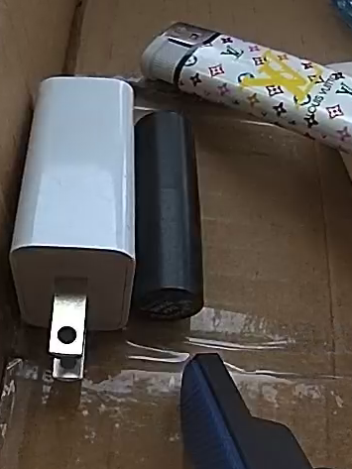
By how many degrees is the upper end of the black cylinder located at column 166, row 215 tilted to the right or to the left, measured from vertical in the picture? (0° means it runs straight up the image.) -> left by 1°
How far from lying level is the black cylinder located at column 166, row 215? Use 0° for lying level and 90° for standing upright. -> 1°
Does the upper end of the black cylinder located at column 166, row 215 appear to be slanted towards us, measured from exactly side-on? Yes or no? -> no
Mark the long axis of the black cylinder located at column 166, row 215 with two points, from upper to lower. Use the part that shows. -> column 162, row 109 and column 168, row 321
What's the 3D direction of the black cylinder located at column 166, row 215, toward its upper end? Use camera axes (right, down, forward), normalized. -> x=-0.03, y=-0.85, z=0.53
